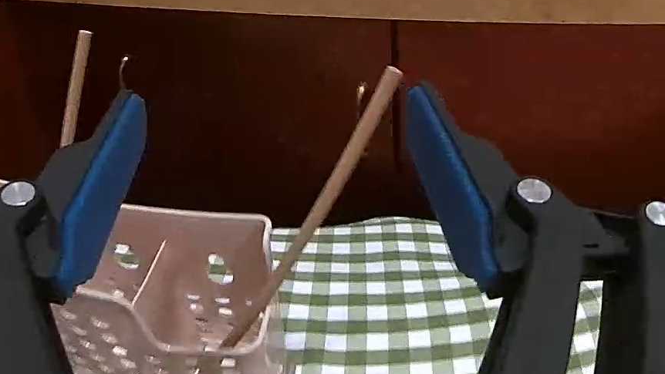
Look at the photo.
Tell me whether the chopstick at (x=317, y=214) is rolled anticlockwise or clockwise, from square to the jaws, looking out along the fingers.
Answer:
clockwise
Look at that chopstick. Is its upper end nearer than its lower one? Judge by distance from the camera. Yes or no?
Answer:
yes
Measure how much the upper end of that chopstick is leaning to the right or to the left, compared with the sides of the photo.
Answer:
right by 31 degrees
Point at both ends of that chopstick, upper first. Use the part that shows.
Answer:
(x=397, y=68) and (x=226, y=350)
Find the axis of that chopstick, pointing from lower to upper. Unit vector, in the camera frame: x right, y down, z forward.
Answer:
x=0.44, y=-0.80, z=-0.41
